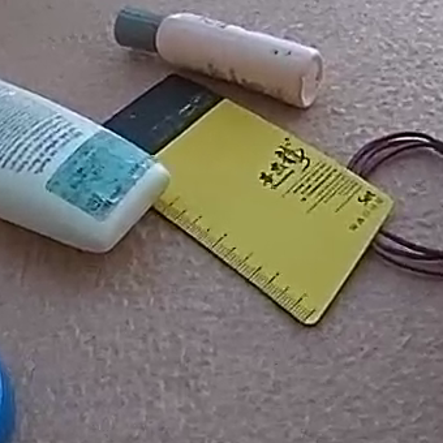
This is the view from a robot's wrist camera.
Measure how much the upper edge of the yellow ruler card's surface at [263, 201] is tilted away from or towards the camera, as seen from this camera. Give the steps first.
Normal (right, down, forward): [-0.12, -0.60, -0.80]
Result: away by 38°
